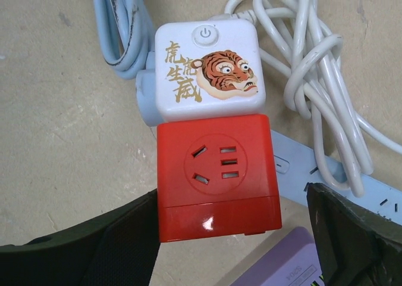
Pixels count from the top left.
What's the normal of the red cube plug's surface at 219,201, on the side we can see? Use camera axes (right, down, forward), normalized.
(-0.14, -0.21, -0.97)

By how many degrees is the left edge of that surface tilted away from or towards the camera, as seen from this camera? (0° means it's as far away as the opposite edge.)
4° away.

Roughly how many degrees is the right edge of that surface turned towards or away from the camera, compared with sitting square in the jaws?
3° away.

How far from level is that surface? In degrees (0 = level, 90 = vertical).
19°.

